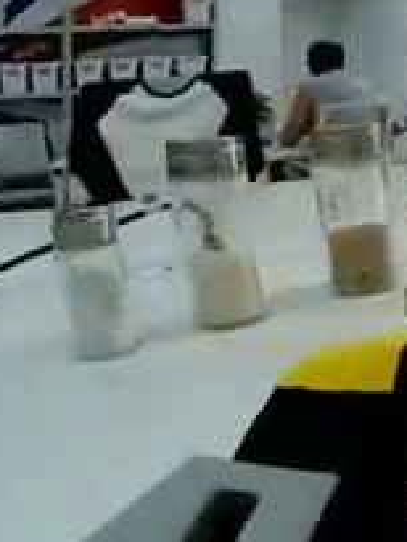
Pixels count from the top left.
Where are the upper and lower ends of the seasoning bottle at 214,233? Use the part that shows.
203,138 and 232,327
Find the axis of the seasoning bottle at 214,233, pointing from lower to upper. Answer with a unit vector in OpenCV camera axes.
(-0.15, -0.96, -0.24)
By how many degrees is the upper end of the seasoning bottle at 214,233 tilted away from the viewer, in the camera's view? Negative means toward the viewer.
-11
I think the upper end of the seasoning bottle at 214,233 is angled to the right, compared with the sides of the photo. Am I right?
no
